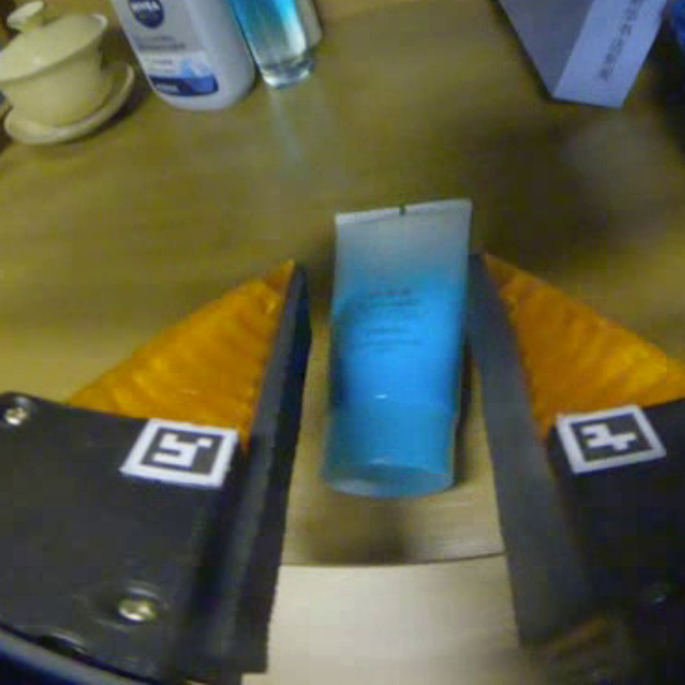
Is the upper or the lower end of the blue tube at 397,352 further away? The upper end.
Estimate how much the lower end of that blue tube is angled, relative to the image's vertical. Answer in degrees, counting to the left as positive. 2
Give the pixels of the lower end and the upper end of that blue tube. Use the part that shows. 391,498 and 402,201
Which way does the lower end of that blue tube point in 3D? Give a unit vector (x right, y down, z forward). [-0.08, 0.93, -0.35]
